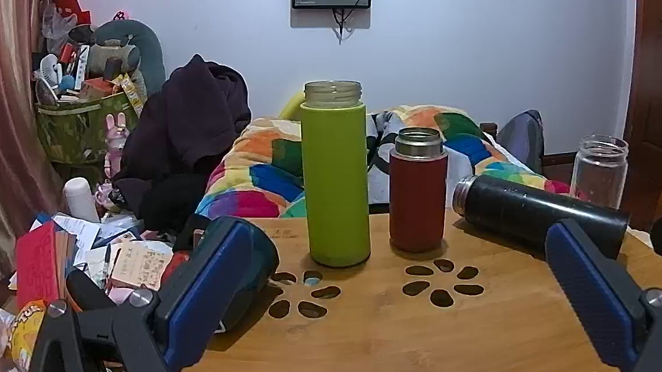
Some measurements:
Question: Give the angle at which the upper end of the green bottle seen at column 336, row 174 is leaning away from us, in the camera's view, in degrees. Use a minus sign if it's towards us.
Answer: -20

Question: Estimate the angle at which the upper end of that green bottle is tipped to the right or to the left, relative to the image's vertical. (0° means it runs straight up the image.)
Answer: 1° left.

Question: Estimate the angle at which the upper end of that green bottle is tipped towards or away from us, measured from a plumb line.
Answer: 1° away.

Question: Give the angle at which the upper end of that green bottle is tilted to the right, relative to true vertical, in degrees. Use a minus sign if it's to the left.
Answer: 1

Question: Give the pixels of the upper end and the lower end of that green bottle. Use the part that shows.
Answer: column 335, row 81 and column 340, row 266

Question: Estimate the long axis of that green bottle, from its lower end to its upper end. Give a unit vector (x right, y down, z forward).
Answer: x=-0.03, y=-0.93, z=-0.35

